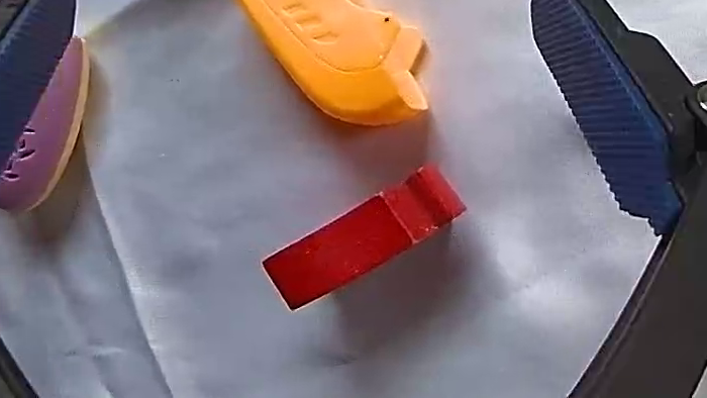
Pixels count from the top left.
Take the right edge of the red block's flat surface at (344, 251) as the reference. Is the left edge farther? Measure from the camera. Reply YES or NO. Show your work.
Normal (right, down, forward): (-0.29, 0.10, -0.95)
Result: YES

